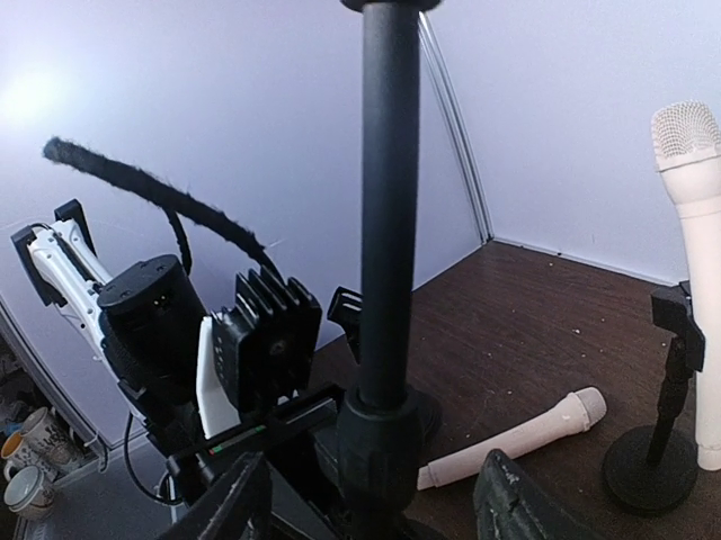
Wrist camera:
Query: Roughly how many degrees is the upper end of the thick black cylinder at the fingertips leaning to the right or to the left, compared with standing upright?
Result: 21° right
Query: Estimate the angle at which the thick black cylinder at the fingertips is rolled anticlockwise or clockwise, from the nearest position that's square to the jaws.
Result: 3° clockwise
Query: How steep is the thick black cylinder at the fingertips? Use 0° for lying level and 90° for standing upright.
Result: 69°
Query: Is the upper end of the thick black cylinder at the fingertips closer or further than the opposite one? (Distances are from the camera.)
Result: closer
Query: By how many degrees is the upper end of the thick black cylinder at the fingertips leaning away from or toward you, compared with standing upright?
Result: 3° away
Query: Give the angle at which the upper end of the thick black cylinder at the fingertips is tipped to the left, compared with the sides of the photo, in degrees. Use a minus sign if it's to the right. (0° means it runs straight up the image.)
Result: -2
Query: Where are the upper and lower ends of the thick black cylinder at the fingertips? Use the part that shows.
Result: 396,3 and 379,409
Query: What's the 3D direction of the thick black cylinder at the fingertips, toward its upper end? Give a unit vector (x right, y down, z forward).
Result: x=0.02, y=-0.93, z=-0.36
